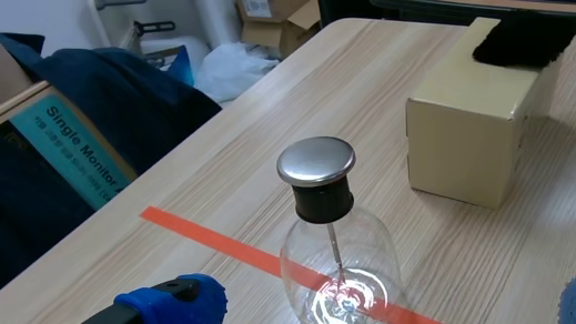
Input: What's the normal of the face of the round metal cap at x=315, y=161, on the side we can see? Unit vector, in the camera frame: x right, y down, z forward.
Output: [-0.21, -0.79, -0.57]
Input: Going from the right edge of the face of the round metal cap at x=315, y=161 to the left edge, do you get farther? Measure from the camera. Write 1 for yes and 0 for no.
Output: 1
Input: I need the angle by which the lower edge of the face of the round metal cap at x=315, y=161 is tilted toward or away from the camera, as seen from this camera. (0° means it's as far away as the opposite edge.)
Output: 54° toward
